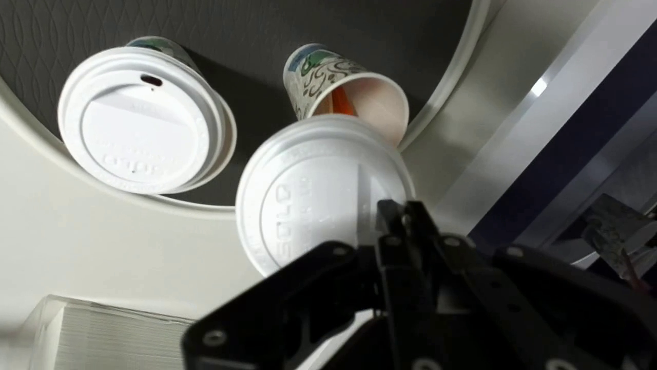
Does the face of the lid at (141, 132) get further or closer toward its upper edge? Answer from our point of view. Closer.
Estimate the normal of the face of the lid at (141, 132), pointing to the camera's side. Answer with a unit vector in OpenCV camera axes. (0.17, 0.45, -0.88)
